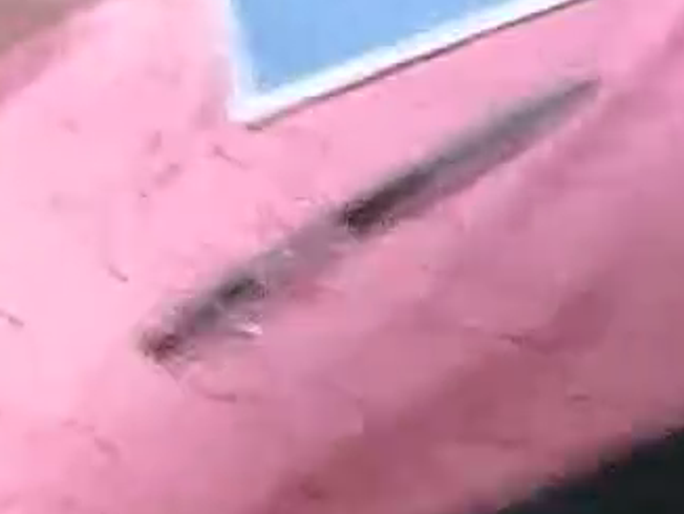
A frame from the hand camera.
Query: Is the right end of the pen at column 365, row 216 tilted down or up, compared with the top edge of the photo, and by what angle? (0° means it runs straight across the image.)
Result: up by 31 deg
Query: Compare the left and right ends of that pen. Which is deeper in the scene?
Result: the right end
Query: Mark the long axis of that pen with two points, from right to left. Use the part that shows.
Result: column 594, row 85 and column 144, row 354
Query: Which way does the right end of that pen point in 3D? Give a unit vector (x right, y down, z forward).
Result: [0.84, -0.48, 0.26]
